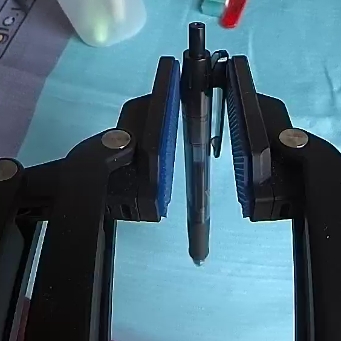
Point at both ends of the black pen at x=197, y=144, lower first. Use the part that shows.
x=198, y=265 and x=196, y=22

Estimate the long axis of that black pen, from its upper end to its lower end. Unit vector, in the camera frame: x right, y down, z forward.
[0.02, 0.89, 0.46]

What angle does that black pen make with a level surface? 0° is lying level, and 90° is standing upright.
41°.

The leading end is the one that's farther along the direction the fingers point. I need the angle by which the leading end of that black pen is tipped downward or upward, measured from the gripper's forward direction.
Upward by 72°.

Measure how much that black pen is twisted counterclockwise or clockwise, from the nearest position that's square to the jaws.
0°.

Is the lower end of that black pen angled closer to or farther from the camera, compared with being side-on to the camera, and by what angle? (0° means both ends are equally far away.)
Farther from the camera by 27°.

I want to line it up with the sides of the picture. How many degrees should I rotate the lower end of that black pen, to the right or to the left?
0°.

